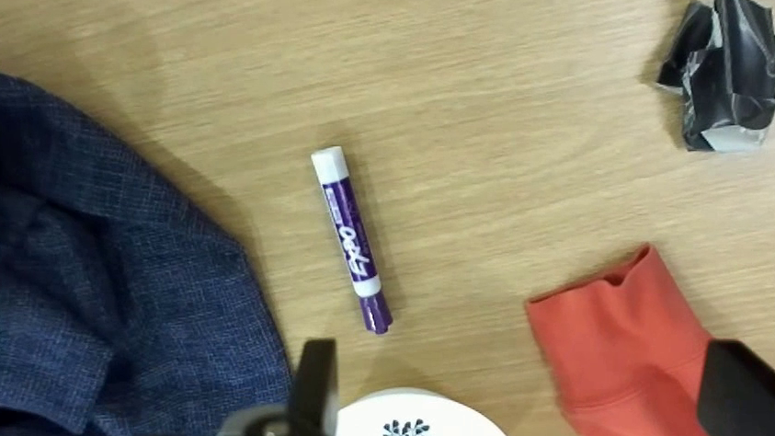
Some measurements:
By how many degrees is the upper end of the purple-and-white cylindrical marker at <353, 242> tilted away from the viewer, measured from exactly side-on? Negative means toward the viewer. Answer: -16
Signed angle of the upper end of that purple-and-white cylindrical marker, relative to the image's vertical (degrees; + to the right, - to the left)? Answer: -18
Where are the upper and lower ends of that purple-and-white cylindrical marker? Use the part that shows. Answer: <323, 148> and <382, 333>
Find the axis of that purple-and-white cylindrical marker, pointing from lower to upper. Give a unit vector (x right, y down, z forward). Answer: x=-0.28, y=-0.93, z=-0.25
